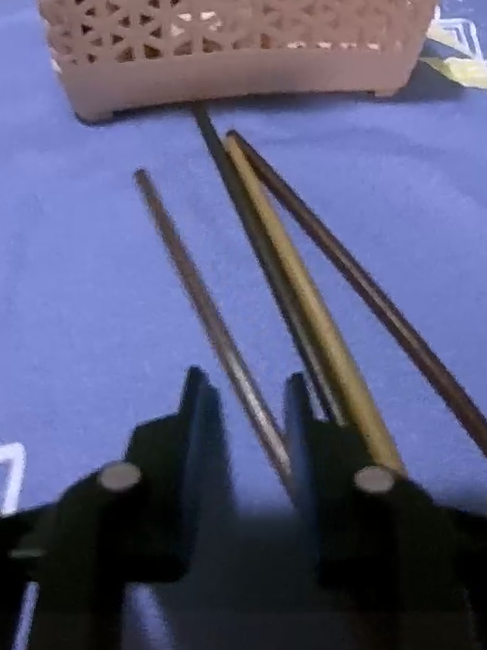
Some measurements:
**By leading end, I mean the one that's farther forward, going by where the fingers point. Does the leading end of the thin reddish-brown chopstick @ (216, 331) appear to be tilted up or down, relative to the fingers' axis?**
Up.

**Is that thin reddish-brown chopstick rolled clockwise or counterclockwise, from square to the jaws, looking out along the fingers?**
Counterclockwise.

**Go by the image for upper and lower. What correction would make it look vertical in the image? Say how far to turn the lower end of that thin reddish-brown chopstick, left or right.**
Turn it 26° left.

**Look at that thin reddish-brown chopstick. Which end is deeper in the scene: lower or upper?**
Upper.

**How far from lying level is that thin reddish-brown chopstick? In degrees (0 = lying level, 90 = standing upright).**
1°.

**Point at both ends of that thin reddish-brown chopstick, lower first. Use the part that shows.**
(297, 490) and (138, 169)

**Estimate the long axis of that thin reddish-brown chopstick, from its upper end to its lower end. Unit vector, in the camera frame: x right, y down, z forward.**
[0.43, 0.82, -0.38]

